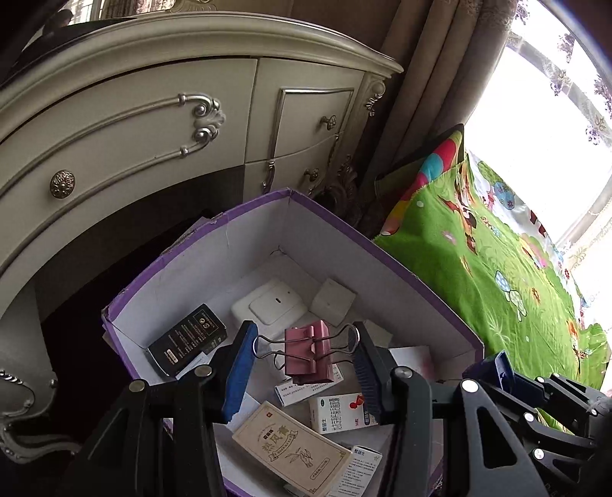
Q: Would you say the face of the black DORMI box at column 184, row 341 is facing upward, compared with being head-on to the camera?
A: Yes
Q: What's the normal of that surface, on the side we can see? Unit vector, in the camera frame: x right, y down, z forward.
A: x=0.25, y=-0.60, z=-0.76
